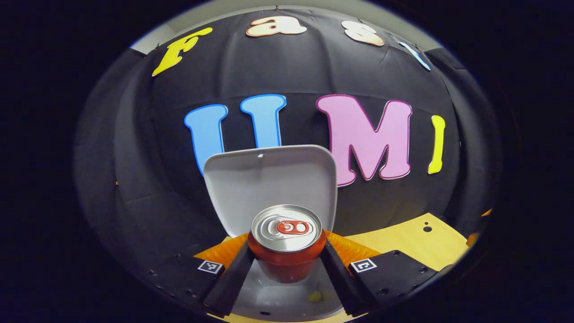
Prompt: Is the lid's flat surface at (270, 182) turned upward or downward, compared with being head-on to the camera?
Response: Down.

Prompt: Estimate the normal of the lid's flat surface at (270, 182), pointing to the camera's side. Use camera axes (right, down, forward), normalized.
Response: x=0.03, y=0.25, z=-0.97

